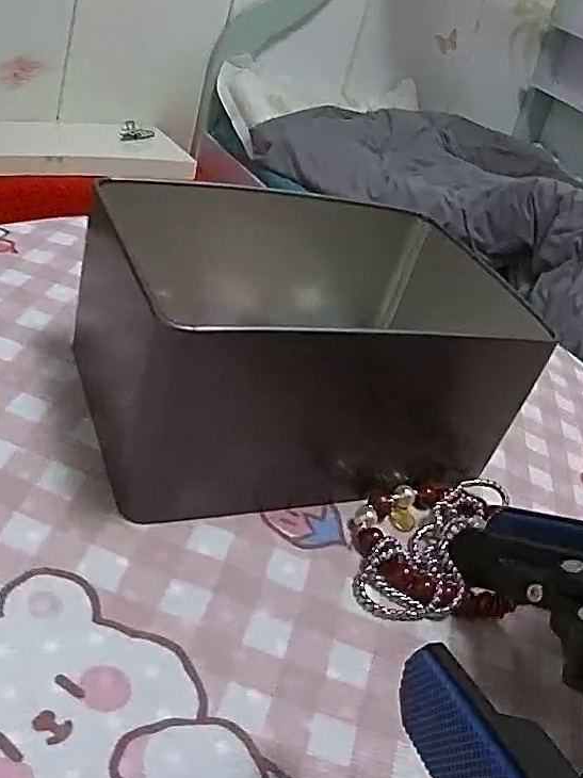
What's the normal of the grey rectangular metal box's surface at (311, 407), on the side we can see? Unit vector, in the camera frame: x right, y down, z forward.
(0.39, 0.63, -0.67)
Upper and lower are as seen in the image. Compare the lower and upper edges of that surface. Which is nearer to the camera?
Upper.
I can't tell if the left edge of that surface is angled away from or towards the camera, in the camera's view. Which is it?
Towards.
